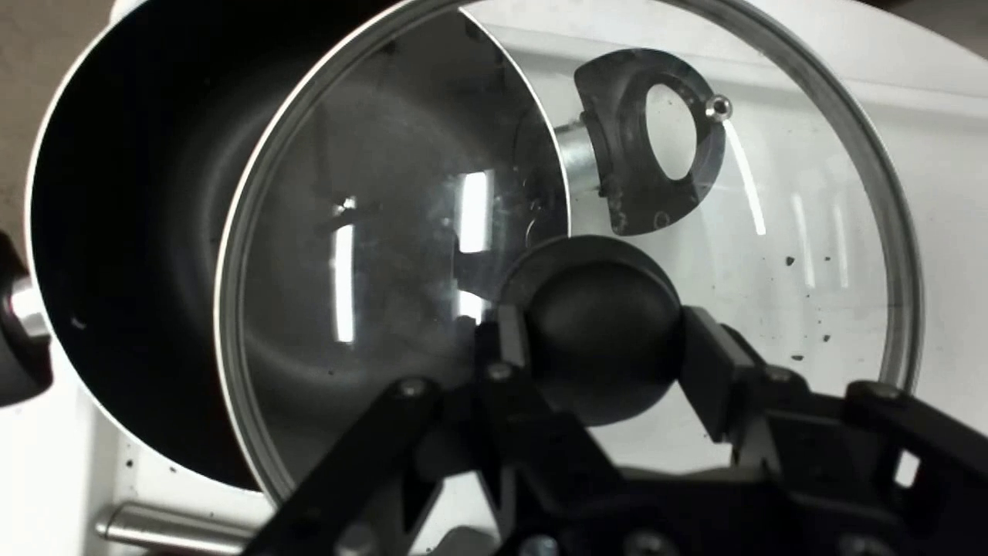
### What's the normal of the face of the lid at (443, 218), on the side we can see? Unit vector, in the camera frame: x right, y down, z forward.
(0.09, 0.06, -0.99)

